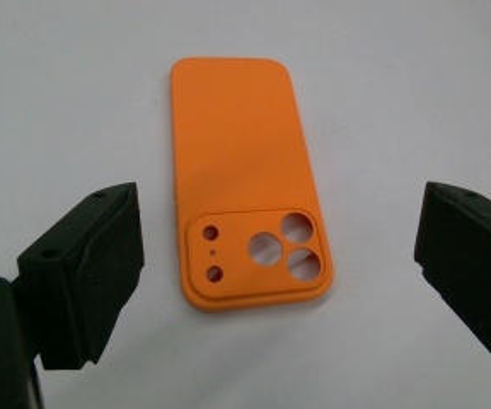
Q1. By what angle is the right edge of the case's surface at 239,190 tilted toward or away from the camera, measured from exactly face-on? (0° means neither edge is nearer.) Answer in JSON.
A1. {"direction": "away", "degrees": 8}

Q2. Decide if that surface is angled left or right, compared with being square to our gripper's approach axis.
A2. right

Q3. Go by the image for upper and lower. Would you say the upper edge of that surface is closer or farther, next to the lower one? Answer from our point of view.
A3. farther

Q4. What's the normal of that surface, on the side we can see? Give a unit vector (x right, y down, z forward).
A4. (0.13, -0.43, -0.89)

